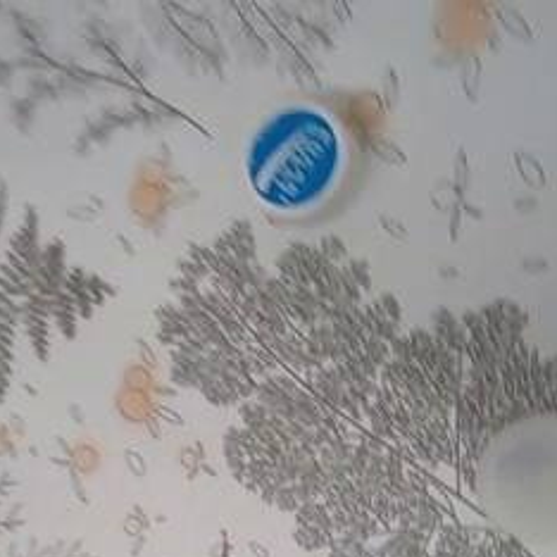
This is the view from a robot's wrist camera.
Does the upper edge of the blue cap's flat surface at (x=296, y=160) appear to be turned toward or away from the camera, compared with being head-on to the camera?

away

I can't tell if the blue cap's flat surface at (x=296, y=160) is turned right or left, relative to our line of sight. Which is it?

left

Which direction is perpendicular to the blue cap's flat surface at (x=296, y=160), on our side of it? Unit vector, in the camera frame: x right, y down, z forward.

(-0.31, -0.16, -0.94)

